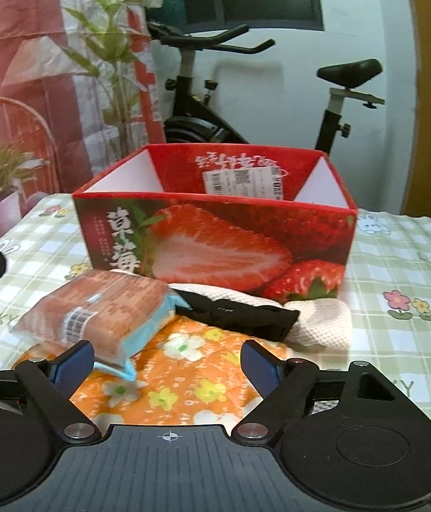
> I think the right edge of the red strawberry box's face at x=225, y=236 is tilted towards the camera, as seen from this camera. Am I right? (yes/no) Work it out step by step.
Normal (right, down, forward): [-0.21, 0.55, -0.81]
Result: Yes.
